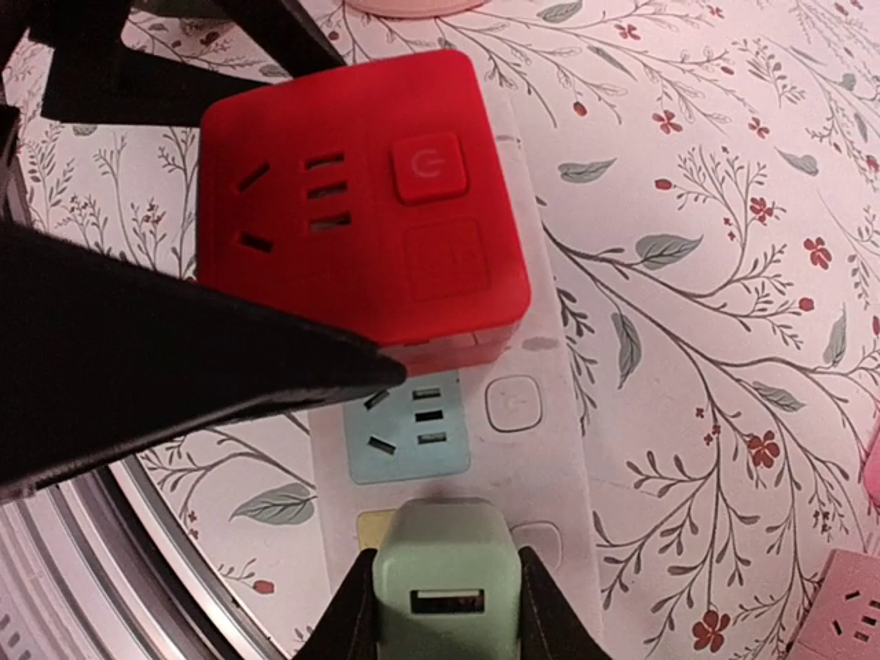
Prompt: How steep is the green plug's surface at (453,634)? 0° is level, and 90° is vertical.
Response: 4°

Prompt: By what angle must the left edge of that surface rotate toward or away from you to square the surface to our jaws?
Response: 0°

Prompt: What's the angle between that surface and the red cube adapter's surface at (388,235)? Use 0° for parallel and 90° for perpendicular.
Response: 1°

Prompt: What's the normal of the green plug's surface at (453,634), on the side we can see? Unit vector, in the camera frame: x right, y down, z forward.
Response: x=-0.01, y=-0.18, z=-0.98

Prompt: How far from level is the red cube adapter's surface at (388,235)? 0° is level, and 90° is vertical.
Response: 4°

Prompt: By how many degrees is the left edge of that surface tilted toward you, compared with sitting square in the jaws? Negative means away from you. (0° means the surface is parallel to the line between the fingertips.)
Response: -1

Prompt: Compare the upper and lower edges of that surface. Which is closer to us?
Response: Lower

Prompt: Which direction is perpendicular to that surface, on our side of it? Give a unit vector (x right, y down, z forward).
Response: x=-0.03, y=-0.17, z=-0.98

